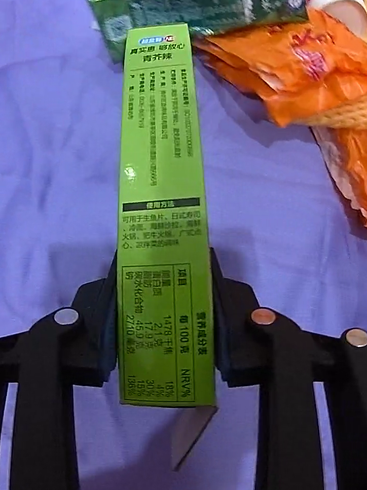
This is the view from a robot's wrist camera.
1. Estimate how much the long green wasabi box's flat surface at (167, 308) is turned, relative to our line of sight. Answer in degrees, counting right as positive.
-8
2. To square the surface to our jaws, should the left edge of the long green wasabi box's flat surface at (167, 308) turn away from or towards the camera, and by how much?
turn it towards the camera by 9°
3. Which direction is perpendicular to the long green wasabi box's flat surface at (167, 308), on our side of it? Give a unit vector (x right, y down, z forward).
(-0.09, -0.16, -0.98)
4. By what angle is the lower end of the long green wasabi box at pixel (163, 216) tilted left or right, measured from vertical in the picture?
right by 2°
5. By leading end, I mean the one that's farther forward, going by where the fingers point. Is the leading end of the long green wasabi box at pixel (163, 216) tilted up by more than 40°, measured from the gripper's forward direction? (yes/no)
yes
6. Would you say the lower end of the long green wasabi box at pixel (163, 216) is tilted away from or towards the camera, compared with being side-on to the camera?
towards the camera
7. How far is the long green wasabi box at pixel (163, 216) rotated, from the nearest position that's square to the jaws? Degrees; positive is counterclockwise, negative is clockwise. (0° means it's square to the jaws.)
2
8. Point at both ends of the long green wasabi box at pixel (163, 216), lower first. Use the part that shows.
(168, 407) and (158, 24)
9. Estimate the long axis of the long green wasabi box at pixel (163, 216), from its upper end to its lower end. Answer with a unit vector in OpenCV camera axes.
(0.05, 0.98, -0.18)
